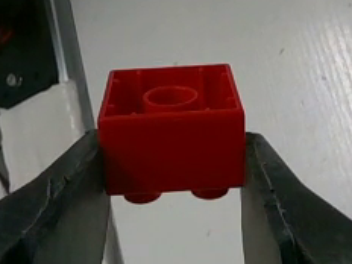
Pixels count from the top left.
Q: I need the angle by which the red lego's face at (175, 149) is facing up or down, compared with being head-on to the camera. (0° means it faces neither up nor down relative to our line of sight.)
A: down by 26 deg
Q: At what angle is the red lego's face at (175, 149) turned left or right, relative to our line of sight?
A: left by 2 deg
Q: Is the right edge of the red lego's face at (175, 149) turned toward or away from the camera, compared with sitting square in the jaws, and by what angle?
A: away by 1 deg
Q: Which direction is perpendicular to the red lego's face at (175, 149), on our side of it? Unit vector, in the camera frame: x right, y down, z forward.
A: x=-0.03, y=0.41, z=-0.91
